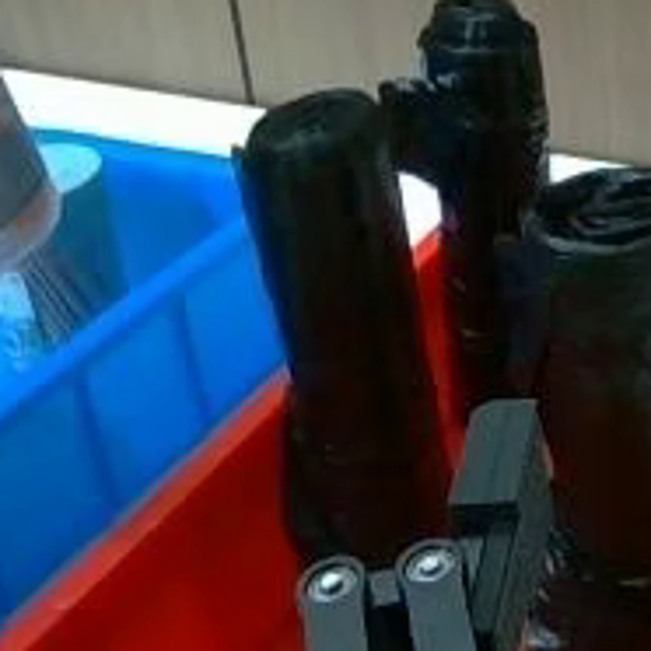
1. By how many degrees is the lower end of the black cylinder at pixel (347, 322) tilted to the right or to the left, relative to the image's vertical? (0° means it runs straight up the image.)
9° right
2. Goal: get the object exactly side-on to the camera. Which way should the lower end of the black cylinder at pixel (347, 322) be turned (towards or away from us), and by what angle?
turn it 30° towards us
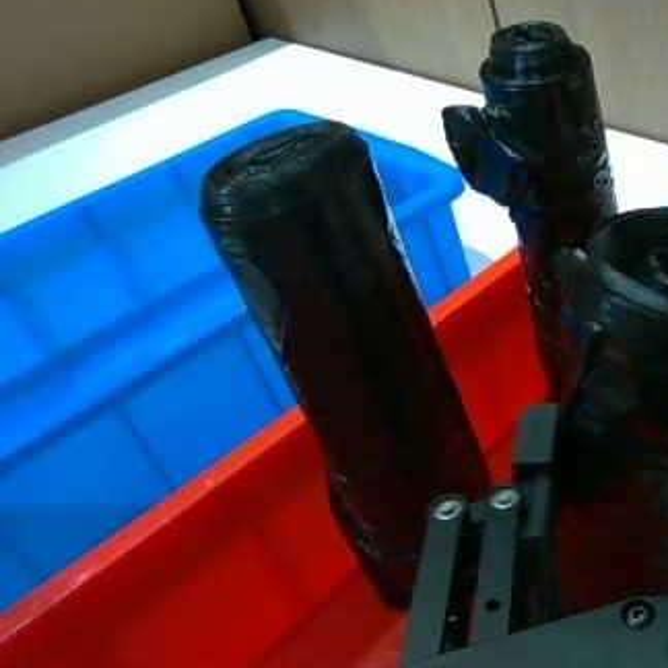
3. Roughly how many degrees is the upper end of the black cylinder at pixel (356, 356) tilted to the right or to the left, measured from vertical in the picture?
22° left
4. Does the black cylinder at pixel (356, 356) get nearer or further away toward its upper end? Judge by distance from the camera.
nearer
